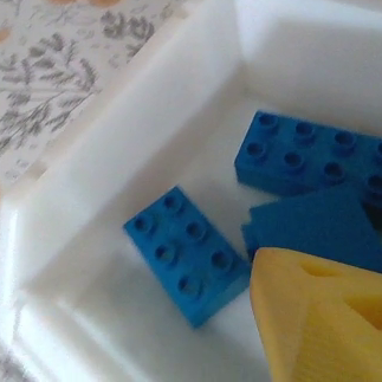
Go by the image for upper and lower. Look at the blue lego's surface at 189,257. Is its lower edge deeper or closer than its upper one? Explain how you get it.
Normal (right, down, forward): x=-0.18, y=-0.39, z=-0.90
Result: Closer.

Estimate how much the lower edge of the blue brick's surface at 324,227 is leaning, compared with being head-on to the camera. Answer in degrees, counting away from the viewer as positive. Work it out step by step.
Normal (right, down, forward): x=-0.15, y=-0.47, z=-0.87
Result: -24

